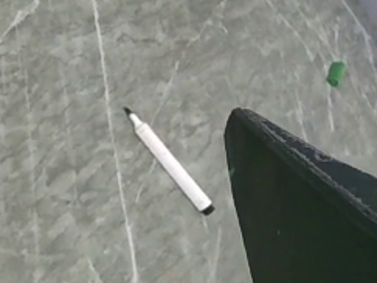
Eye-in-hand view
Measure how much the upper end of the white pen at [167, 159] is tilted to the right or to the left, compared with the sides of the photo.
Left by 39 degrees

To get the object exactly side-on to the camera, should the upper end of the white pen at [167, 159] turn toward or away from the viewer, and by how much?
Turn it away from the viewer by 8 degrees

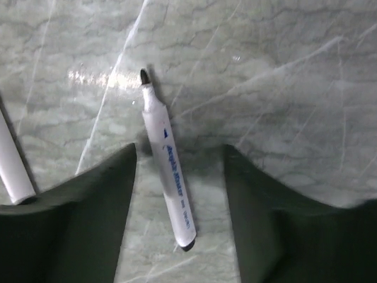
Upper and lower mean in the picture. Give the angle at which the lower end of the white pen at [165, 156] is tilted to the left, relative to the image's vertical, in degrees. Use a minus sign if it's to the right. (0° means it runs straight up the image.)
-14

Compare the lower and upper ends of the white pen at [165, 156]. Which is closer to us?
Upper

